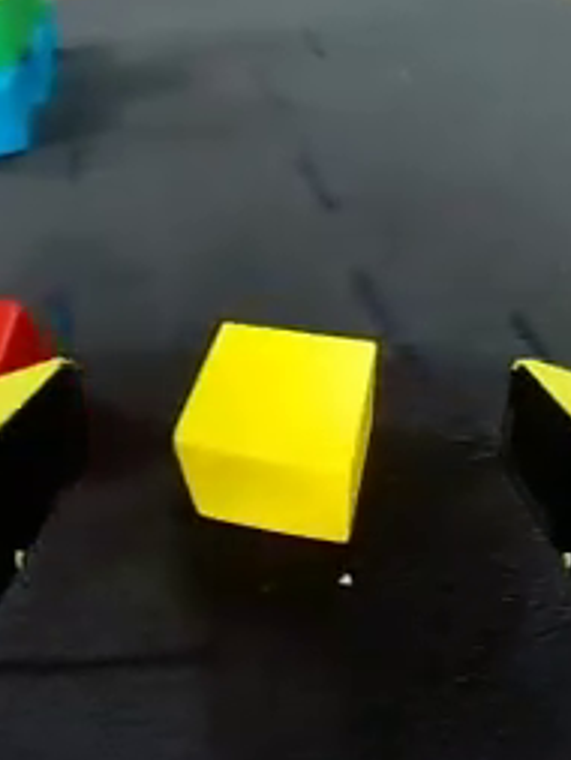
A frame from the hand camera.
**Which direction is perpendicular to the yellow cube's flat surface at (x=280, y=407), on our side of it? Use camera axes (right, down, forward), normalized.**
(-0.07, -0.61, -0.79)

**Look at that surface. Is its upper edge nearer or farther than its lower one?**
farther

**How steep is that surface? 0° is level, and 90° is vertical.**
1°

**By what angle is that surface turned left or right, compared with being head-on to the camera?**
left by 5°

